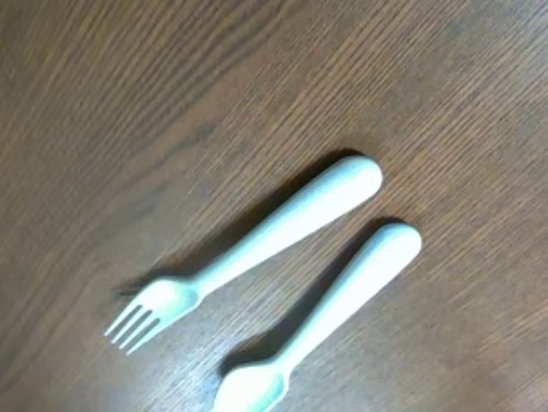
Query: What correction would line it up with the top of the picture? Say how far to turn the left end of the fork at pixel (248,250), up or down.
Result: turn it up by 33°
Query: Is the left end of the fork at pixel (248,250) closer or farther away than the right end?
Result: farther away
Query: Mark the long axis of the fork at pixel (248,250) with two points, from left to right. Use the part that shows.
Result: (109,340) and (378,165)
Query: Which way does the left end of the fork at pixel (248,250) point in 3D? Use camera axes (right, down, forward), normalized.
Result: [-0.75, 0.50, 0.44]
